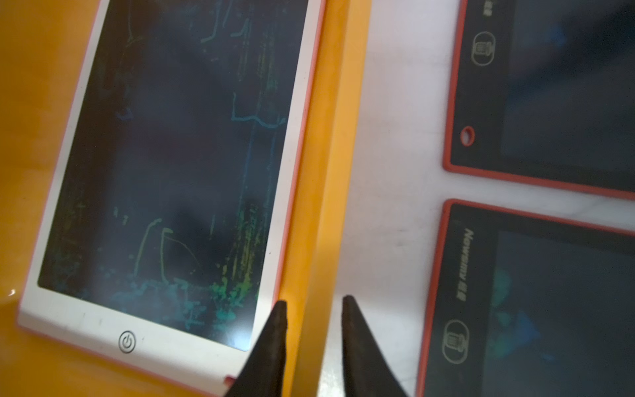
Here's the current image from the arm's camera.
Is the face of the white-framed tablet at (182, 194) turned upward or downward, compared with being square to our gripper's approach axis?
Upward

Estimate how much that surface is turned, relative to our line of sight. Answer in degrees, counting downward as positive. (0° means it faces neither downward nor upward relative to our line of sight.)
-6

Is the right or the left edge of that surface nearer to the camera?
The right edge

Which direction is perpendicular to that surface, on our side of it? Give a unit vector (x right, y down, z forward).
(-0.09, -0.06, -0.99)

